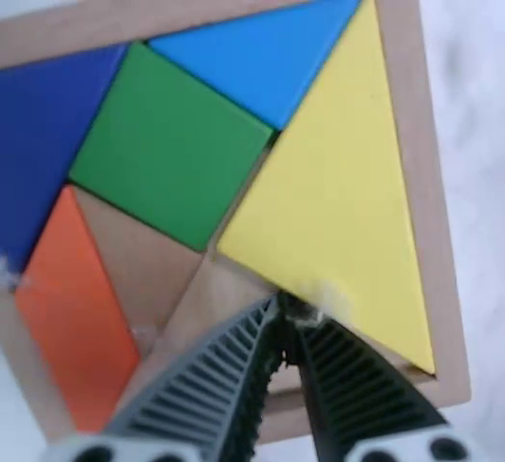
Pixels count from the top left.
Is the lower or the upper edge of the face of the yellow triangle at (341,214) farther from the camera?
lower

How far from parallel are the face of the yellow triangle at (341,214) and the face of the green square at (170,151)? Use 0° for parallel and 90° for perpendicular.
0 deg

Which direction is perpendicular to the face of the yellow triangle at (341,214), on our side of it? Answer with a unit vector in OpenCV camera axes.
x=-0.09, y=0.28, z=-0.95

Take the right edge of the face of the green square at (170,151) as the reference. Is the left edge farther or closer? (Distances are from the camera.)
farther

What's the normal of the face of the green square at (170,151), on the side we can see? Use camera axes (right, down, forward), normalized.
x=-0.08, y=0.28, z=-0.96

